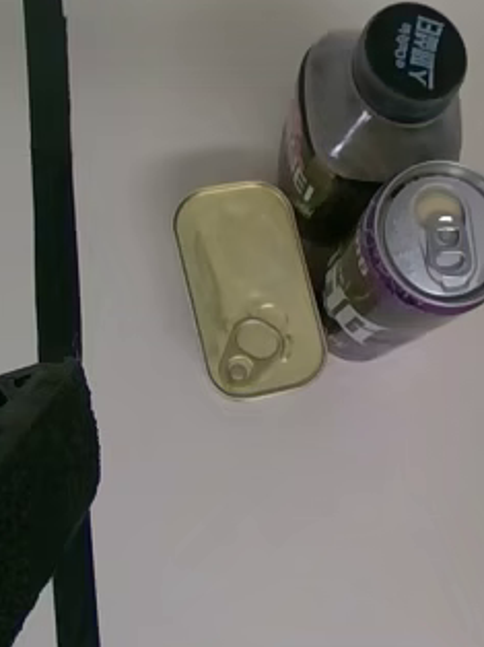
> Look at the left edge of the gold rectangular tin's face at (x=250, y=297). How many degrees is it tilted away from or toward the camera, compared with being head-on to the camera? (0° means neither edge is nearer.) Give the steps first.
Normal (right, down, forward): x=0.02, y=-0.14, z=-0.99
Result: Toward by 2°
